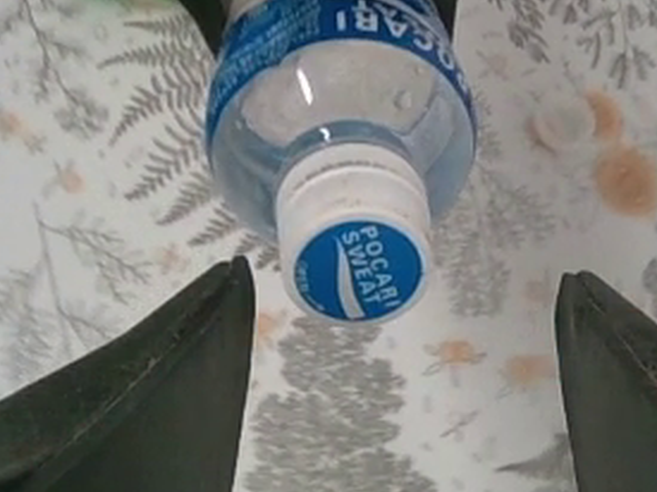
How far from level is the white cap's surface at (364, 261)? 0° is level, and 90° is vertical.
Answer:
53 deg.
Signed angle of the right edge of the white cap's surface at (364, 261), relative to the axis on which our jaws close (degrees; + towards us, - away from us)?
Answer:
-9
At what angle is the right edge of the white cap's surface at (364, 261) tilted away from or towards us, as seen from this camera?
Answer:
Away by 7 deg.
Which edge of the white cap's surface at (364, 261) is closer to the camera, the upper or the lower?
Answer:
Upper.
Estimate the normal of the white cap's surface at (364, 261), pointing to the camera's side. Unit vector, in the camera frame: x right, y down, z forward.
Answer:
[0.07, 0.55, -0.83]
